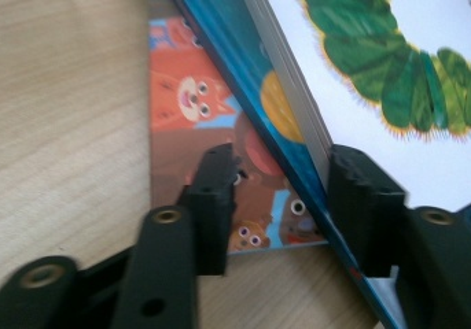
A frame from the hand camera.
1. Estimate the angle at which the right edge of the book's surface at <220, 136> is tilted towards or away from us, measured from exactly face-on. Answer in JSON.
{"direction": "away", "degrees": 13}
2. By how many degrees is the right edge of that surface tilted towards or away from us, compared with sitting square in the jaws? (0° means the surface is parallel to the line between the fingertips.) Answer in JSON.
{"direction": "away", "degrees": 18}
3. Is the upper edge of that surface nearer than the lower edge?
No.
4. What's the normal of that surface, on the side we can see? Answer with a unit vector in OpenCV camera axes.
(0.26, -0.25, -0.93)
